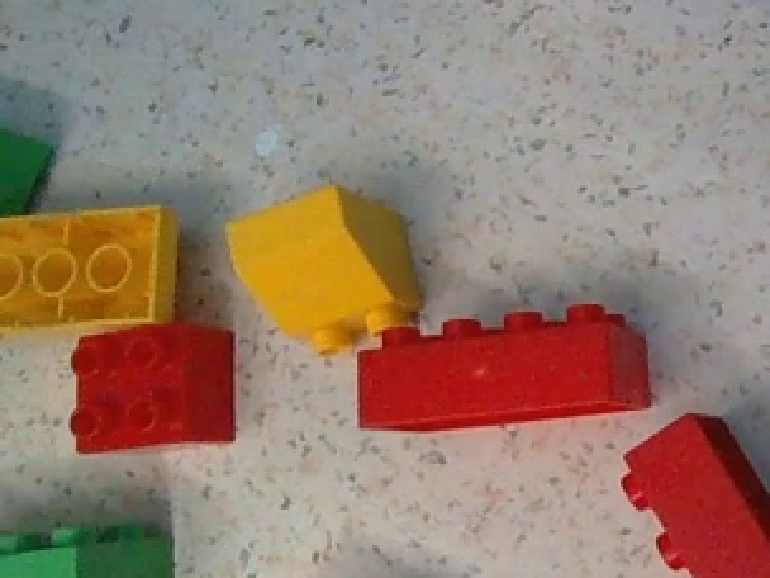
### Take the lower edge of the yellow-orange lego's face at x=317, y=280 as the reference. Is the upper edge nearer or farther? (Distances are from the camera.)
nearer

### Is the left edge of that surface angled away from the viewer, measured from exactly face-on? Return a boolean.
true

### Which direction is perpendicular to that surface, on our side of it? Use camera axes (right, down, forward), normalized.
(-0.20, 0.53, -0.82)

